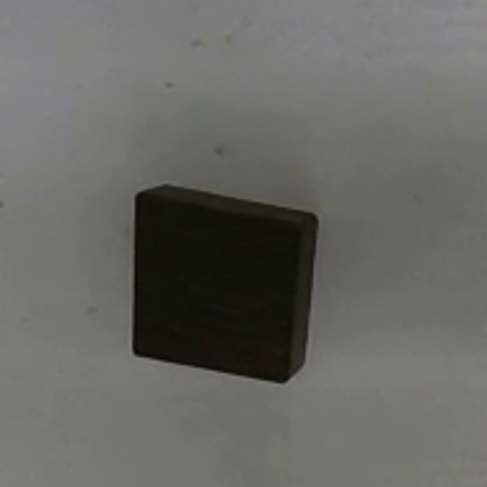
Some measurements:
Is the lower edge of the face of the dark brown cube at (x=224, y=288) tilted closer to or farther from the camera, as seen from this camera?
farther

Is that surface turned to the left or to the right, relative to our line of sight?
left

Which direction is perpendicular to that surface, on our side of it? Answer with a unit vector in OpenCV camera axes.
x=-0.27, y=0.14, z=-0.95

